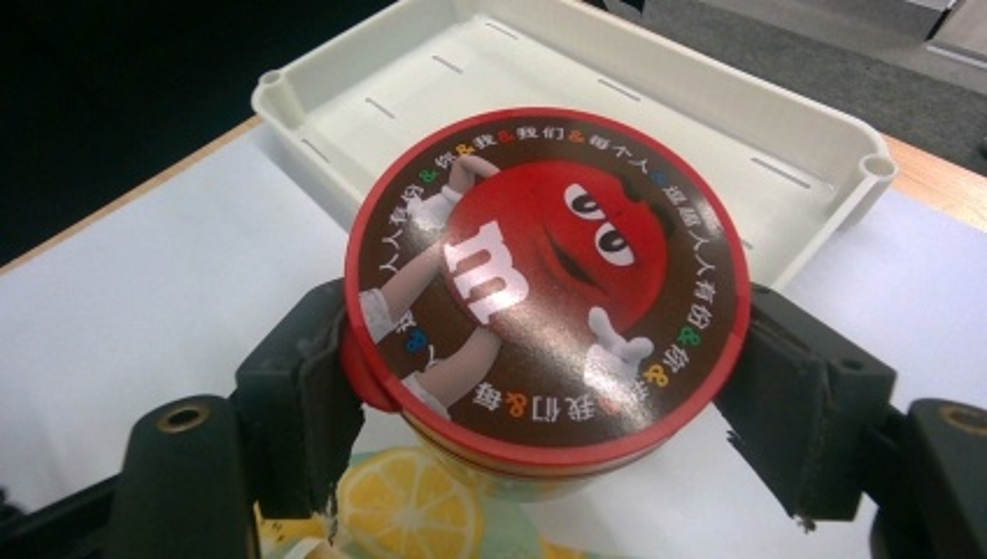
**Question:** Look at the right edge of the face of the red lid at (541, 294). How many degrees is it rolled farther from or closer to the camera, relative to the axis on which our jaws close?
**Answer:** 0 degrees.

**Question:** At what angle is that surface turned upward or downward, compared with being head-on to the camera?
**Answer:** Up by 24 degrees.

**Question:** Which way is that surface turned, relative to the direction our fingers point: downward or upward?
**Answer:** Up.

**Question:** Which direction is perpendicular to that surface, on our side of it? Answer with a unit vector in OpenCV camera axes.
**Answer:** [0.01, -0.44, -0.90]

